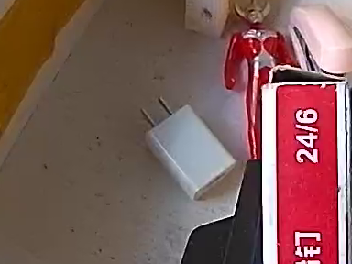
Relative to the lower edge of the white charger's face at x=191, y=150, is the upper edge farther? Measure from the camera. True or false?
true
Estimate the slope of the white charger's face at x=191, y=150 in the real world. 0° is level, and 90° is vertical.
4°
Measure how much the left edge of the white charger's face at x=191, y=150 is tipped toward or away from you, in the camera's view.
2° toward
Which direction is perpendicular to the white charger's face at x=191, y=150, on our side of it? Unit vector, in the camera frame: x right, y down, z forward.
[0.02, -0.31, -0.95]
